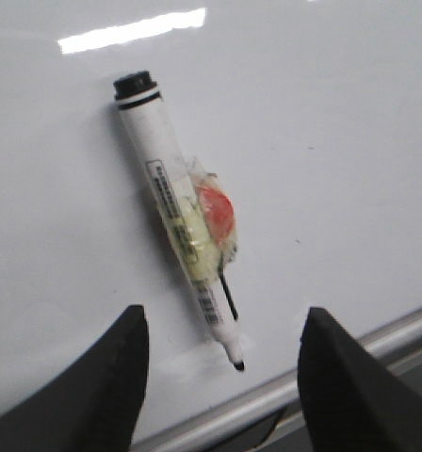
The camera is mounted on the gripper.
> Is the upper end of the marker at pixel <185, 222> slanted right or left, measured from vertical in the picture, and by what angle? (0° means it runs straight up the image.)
20 degrees left
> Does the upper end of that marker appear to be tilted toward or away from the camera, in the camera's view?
Toward the camera
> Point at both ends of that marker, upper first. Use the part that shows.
<131, 74> and <239, 371>
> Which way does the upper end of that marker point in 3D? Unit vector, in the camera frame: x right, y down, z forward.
(-0.30, -0.87, -0.39)
